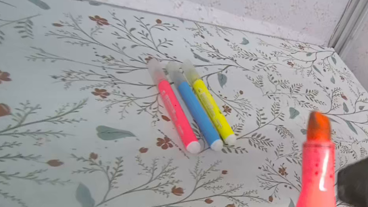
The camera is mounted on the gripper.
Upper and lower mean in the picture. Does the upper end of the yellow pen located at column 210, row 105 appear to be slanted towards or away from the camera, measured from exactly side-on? Away
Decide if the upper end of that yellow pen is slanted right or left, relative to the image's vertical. Left
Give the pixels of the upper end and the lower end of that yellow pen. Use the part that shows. column 183, row 61 and column 233, row 144
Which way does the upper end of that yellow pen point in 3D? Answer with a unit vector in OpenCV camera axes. x=-0.33, y=-0.64, z=0.70
